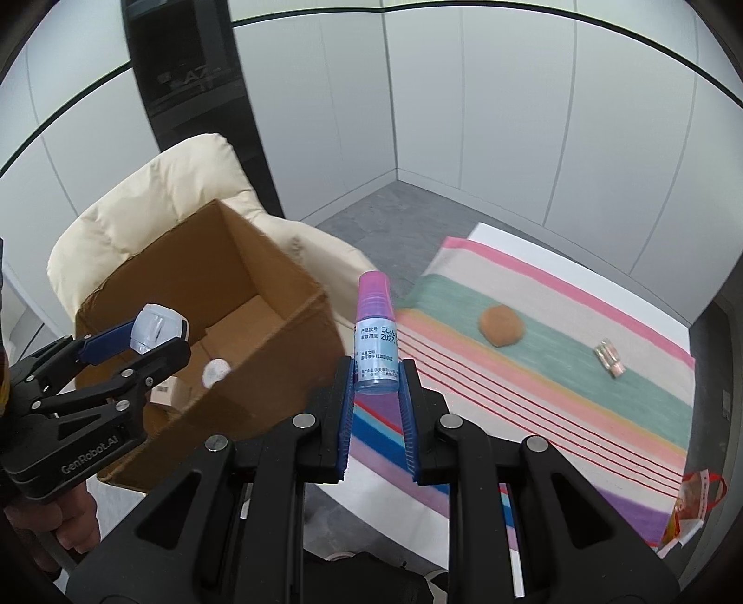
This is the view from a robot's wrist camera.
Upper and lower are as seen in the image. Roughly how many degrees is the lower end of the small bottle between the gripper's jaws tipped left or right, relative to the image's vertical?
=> 2 degrees right
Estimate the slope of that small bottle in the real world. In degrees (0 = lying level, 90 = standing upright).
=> 1 degree
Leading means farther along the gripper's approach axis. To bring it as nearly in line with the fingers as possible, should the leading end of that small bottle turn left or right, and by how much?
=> turn it 2 degrees right
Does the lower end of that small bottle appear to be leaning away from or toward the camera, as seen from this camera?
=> toward the camera
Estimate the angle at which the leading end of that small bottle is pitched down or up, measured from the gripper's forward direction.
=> 35 degrees up
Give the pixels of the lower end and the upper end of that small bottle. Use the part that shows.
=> (x=377, y=394) and (x=372, y=271)
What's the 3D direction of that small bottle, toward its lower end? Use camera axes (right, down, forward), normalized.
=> [0.02, 0.78, -0.62]
